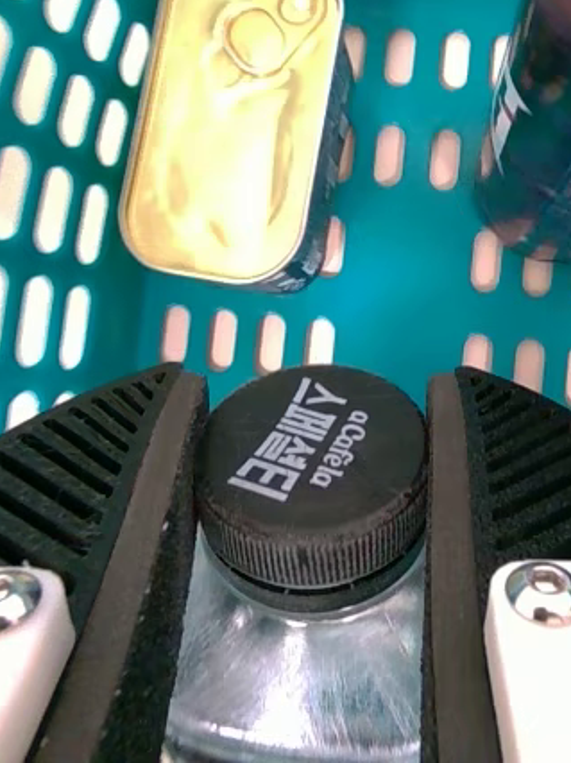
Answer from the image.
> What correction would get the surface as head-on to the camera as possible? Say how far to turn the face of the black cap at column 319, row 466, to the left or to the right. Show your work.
Normal (right, down, forward): (-0.12, -0.73, -0.67)
Result: Turn it right by 7 degrees
